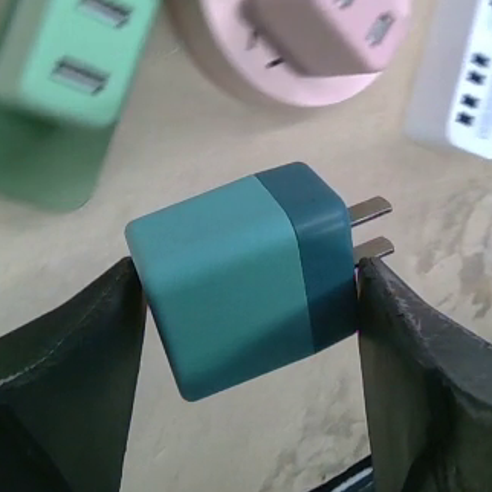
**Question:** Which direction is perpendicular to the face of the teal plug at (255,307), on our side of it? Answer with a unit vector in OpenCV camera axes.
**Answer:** (0.27, 0.54, -0.80)

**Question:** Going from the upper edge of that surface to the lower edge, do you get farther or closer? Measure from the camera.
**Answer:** Farther

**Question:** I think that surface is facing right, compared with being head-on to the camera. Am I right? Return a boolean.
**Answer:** True

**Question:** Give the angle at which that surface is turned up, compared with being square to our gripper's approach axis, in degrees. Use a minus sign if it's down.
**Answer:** 21

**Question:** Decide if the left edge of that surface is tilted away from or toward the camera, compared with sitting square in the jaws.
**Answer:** Toward

